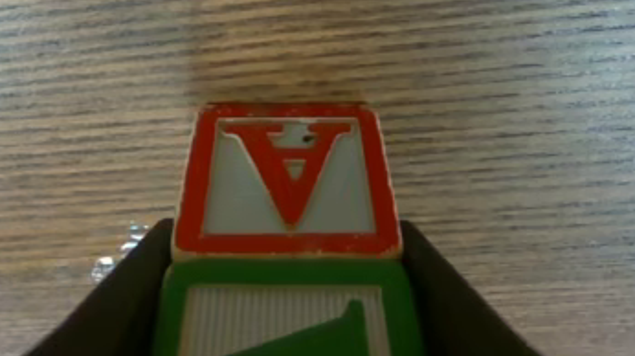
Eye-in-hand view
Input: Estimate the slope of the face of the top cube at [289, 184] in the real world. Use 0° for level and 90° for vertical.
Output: 88°.
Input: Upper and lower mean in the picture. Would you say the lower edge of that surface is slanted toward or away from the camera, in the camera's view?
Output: Toward.
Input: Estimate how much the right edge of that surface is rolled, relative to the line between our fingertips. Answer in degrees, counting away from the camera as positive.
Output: 2
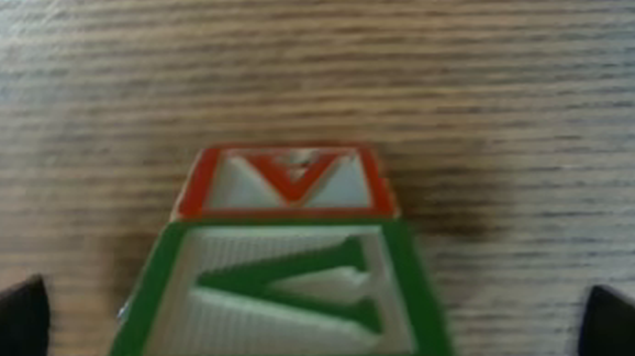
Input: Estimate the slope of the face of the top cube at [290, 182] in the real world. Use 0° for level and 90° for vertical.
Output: 89°.
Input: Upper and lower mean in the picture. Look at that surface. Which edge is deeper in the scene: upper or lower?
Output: Upper.
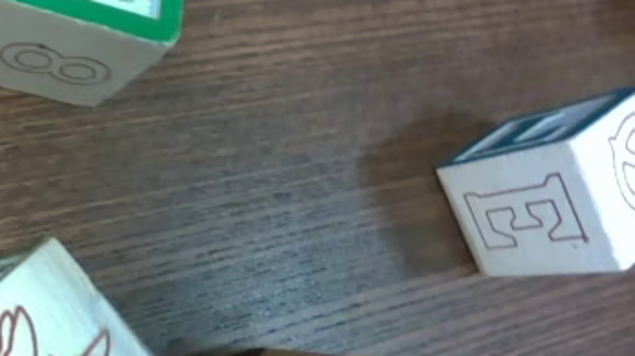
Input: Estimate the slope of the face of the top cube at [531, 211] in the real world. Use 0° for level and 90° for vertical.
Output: 86°.
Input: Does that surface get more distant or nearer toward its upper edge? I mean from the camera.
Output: Nearer.
